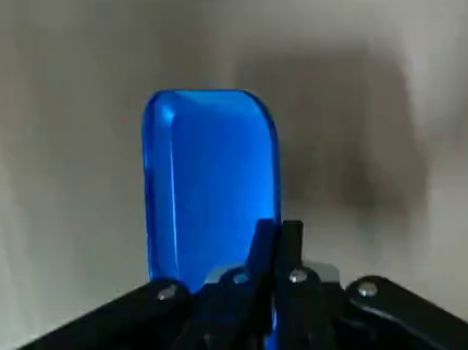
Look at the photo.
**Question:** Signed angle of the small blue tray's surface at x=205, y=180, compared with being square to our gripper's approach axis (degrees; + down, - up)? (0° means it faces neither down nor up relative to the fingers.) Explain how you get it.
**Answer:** Normal (right, down, forward): [-0.41, 0.25, -0.88]
Fingers: [0.17, -0.30, 0.94]
Result: -3

